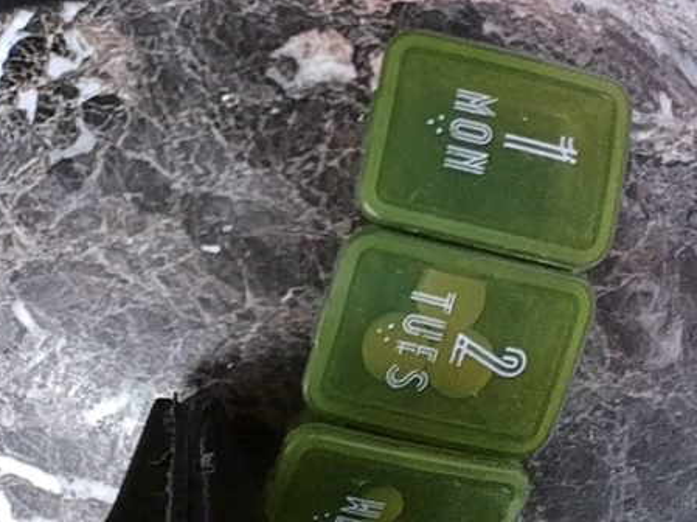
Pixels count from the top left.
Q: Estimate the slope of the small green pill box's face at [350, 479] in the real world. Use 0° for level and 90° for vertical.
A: 8 deg
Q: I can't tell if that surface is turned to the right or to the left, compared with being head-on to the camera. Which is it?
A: left
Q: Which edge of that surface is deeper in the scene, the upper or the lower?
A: lower
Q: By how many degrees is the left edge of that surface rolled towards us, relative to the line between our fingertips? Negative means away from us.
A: -25
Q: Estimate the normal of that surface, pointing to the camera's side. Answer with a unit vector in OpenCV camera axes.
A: (-0.14, 0.08, -0.99)
